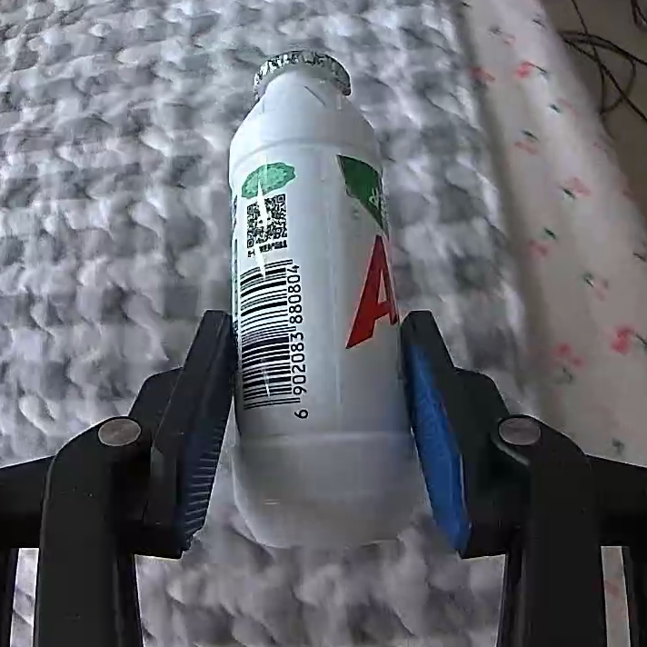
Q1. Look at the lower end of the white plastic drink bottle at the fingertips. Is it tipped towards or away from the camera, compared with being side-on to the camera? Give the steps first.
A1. Ends: lower (334,546); upper (302,50)
Axis, upper to lower (right, down, forward): x=0.07, y=0.98, z=-0.20
Result: towards

